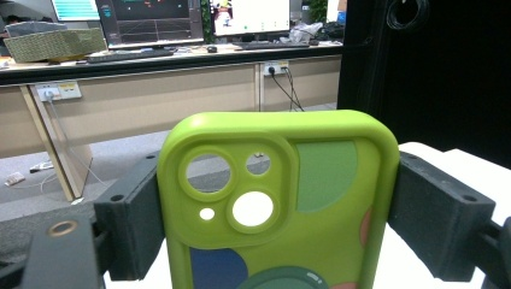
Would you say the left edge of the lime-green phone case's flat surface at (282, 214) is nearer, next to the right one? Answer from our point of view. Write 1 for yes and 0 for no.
1

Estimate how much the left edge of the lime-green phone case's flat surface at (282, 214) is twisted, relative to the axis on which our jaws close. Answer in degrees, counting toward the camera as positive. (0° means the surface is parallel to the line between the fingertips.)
6

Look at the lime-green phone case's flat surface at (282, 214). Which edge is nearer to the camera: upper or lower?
The upper edge.

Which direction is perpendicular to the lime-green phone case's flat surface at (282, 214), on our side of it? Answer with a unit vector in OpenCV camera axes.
[0.11, 0.28, -0.96]

